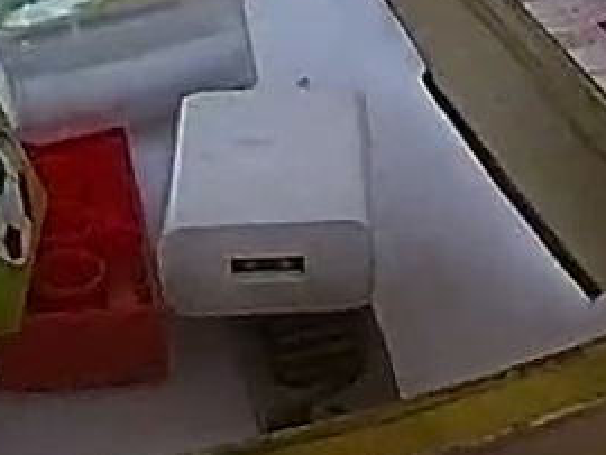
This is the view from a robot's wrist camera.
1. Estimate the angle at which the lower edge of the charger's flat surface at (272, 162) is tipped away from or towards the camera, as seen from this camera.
towards by 54°
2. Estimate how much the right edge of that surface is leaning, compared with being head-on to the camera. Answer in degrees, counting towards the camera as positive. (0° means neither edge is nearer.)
4
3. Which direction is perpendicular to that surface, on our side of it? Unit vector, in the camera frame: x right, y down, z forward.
x=-0.03, y=-0.78, z=-0.62
